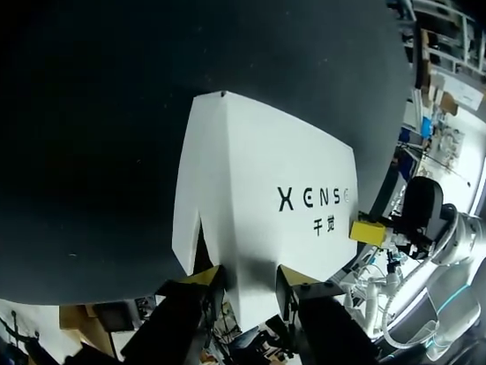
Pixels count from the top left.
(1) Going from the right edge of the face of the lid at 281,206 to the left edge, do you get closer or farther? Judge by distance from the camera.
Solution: closer
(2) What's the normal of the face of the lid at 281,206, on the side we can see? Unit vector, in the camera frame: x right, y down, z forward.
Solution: x=0.59, y=-0.07, z=-0.80
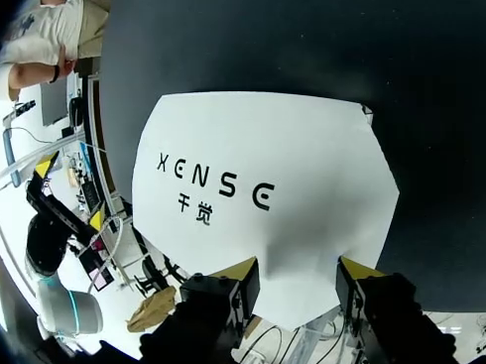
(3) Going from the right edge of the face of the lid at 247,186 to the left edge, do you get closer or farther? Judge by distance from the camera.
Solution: farther
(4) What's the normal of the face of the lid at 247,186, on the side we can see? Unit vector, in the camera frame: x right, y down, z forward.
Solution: x=-0.58, y=-0.05, z=-0.81
